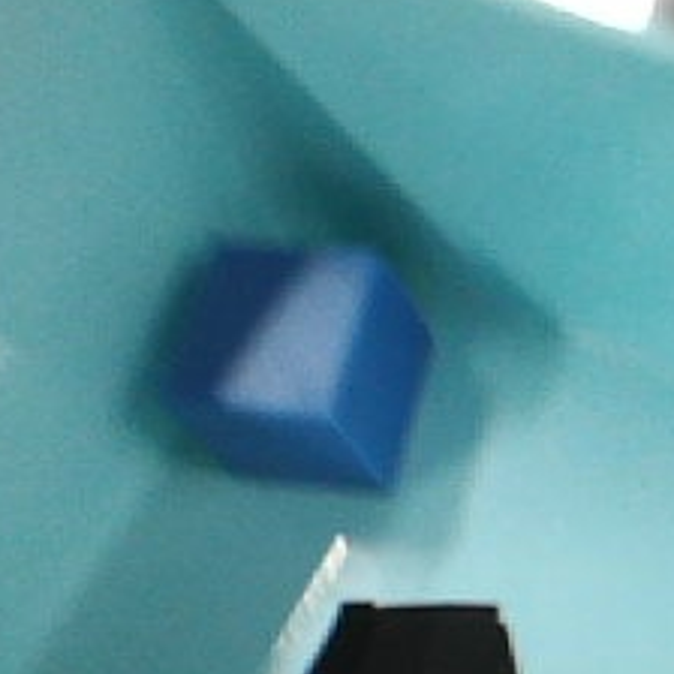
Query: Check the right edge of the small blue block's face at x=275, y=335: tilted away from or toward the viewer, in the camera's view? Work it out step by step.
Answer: Normal (right, down, forward): (-0.33, -0.48, -0.81)
Result: Toward.
